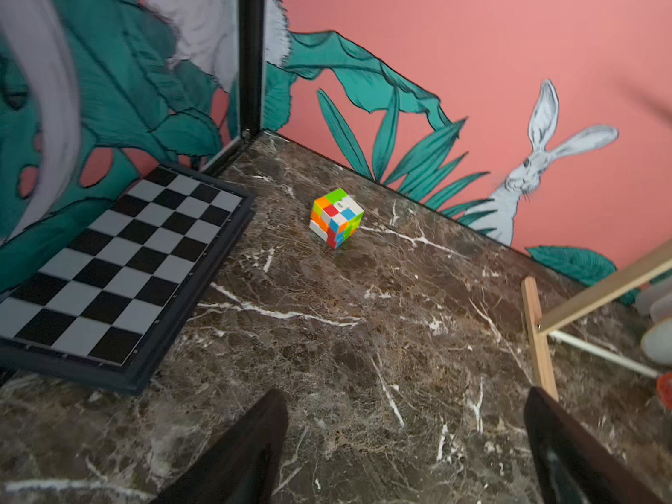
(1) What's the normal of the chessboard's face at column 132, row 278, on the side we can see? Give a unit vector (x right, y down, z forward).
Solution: (0.22, -0.57, -0.79)
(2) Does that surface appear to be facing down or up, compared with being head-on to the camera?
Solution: Up.
